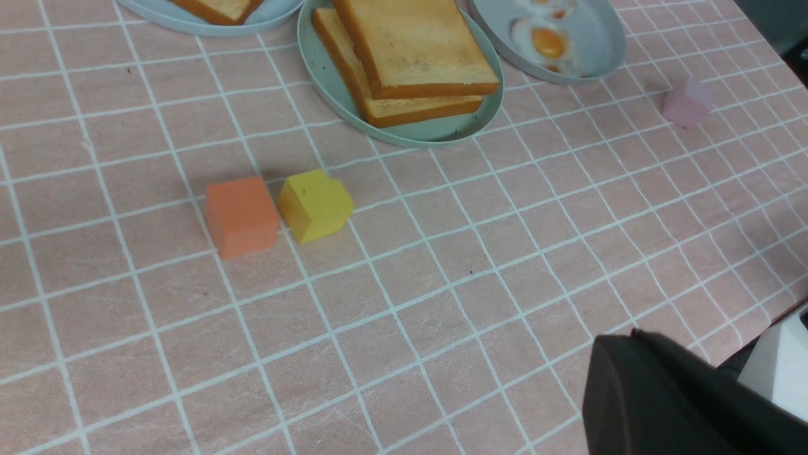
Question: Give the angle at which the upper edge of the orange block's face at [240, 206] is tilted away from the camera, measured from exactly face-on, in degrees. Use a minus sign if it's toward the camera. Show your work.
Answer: Normal (right, down, forward): (0.30, -0.44, -0.85)
Result: 28

